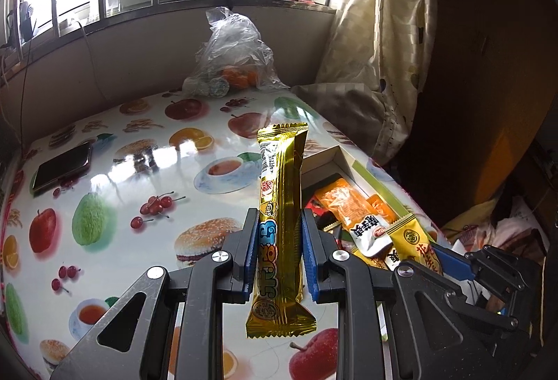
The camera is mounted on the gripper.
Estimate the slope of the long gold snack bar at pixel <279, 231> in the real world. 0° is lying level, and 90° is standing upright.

17°

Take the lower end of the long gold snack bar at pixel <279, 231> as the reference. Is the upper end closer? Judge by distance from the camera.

no

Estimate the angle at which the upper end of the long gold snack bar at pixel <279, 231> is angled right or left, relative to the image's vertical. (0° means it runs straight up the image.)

right by 2°

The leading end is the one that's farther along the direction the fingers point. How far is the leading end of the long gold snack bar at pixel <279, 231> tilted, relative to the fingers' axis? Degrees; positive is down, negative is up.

-46

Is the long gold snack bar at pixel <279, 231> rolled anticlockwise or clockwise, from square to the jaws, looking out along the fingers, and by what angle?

clockwise by 3°

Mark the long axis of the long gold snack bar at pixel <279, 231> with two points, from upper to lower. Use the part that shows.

<283, 122> and <276, 338>

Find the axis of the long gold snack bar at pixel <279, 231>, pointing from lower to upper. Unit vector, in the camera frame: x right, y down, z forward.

[0.03, -0.94, 0.35]

